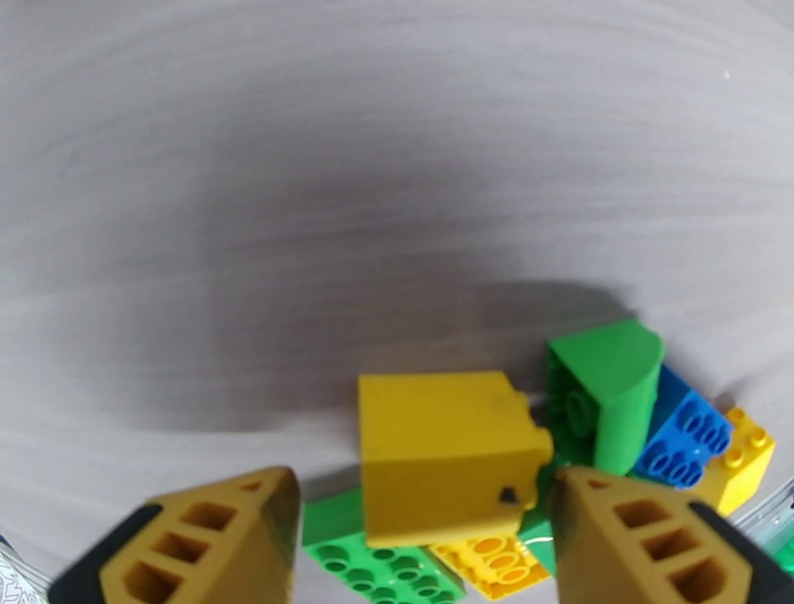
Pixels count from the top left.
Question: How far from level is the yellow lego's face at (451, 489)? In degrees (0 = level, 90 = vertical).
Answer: 15 degrees.

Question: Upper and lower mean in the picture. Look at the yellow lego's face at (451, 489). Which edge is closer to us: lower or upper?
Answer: The upper edge.

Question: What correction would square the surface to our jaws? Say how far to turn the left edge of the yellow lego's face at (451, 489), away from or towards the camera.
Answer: Turn it 6 degrees away from the camera.

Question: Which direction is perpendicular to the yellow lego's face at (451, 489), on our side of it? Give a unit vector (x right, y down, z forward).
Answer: x=0.07, y=0.12, z=-0.99

